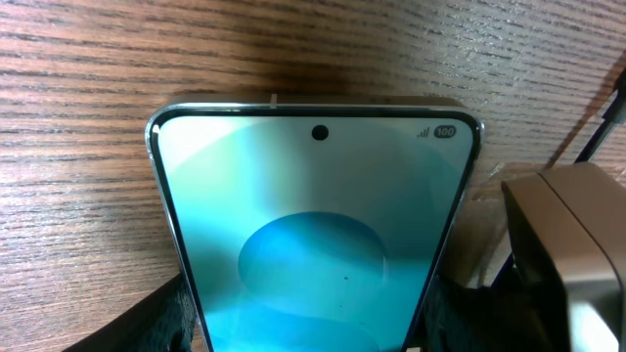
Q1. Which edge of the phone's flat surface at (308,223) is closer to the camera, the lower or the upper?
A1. Upper

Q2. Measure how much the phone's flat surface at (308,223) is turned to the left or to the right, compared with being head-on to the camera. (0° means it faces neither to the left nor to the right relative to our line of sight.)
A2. Right by 4°

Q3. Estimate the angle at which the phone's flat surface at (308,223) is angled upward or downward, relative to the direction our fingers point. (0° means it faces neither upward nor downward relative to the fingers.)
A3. Down by 6°

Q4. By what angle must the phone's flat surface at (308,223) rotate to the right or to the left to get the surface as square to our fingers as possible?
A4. Turn it left by 4°

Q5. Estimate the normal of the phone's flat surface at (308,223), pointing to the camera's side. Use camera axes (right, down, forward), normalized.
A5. [0.06, 0.53, -0.85]

